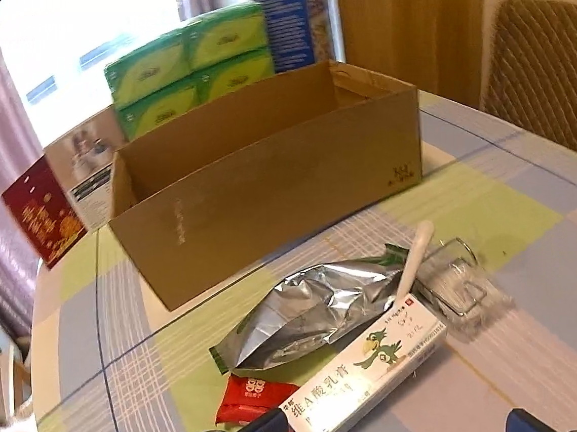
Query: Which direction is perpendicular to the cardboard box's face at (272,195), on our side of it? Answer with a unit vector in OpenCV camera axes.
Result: [0.40, 0.48, -0.78]
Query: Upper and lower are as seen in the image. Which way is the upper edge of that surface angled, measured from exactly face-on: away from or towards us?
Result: Towards us
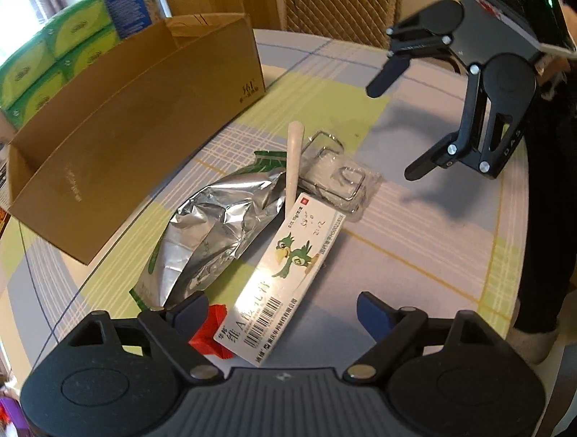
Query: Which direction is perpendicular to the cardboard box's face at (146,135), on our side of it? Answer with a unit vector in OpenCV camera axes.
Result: [0.79, 0.50, -0.35]
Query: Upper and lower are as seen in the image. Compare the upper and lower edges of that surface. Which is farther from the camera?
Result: The lower edge
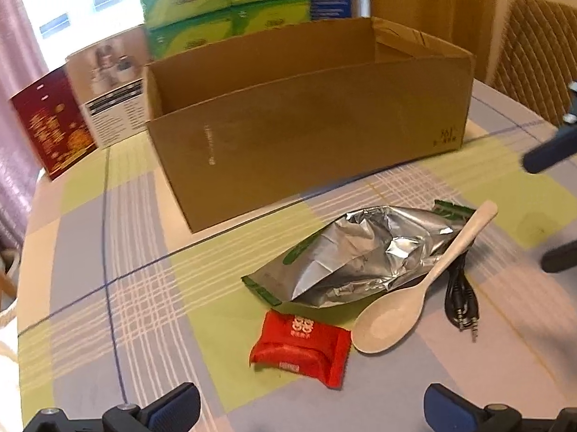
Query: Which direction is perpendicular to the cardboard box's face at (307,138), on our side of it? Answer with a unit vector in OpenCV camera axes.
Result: [0.38, 0.62, -0.69]
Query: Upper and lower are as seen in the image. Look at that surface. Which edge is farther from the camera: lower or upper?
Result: The lower edge
